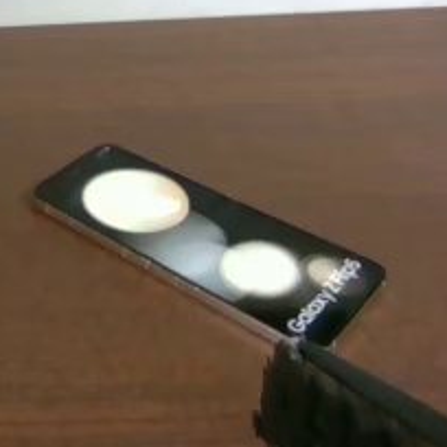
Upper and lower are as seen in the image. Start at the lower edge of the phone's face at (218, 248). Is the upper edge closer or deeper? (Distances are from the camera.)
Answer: Deeper.
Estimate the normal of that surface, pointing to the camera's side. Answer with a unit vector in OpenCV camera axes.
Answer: [0.10, -0.77, -0.63]
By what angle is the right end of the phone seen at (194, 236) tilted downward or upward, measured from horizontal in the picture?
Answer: 27° down.
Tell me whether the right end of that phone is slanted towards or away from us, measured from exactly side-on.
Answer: Towards.
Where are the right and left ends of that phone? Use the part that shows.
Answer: (364, 321) and (48, 162)
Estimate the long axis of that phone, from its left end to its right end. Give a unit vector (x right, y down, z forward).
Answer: [0.84, 0.41, -0.36]
